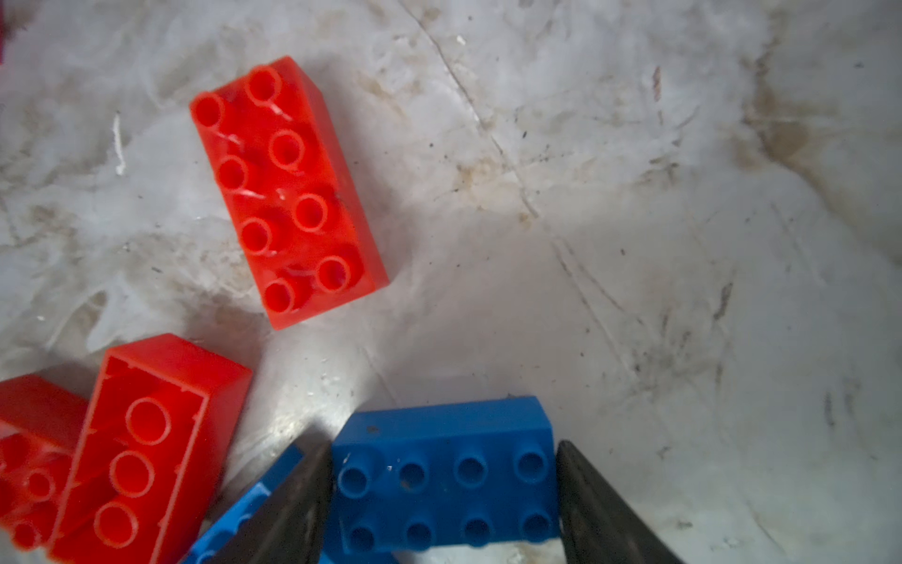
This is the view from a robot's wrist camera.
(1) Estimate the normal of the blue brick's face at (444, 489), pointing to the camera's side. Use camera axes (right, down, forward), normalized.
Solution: (-0.02, -0.07, -1.00)
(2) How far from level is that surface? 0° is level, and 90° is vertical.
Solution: 9°
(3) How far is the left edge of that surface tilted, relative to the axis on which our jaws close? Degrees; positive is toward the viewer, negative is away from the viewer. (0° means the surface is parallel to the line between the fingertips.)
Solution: -3
